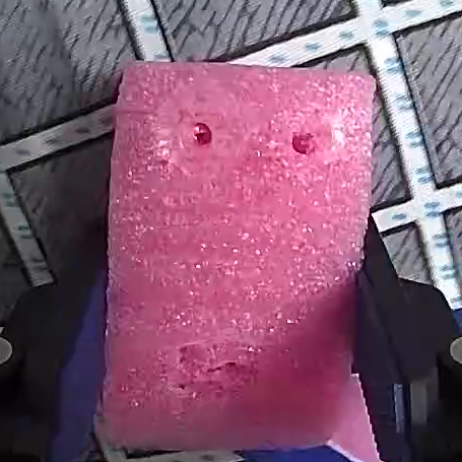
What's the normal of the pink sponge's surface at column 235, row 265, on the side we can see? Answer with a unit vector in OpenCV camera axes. x=0.02, y=0.23, z=-0.97
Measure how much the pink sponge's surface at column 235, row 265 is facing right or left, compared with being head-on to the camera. Right by 2 deg.
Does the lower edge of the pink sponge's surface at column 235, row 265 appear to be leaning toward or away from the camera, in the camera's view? Away from the camera.
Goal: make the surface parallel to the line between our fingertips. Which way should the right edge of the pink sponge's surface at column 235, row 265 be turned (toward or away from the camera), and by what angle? Turn it toward the camera by 1 deg.
